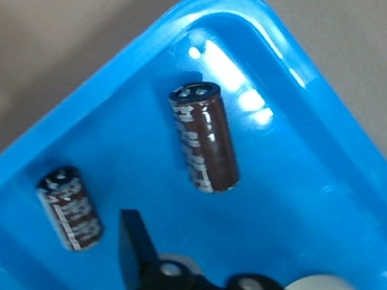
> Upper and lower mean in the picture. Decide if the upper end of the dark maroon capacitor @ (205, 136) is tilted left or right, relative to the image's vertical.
left
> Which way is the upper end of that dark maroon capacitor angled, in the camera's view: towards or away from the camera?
towards
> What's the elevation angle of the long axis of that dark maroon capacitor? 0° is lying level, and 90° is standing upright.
0°
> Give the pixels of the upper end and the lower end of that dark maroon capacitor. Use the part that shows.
(194, 83) and (217, 192)
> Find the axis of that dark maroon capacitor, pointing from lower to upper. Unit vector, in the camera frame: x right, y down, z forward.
[-0.17, -0.87, -0.47]
